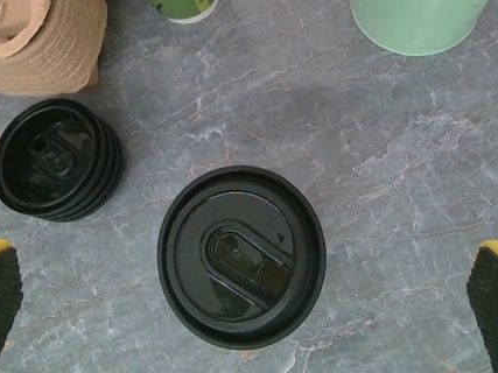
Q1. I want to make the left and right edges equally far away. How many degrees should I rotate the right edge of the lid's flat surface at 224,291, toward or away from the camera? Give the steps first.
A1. Normal (right, down, forward): x=-0.12, y=-0.09, z=-0.99
Result: Turn it 10 deg away from the camera.

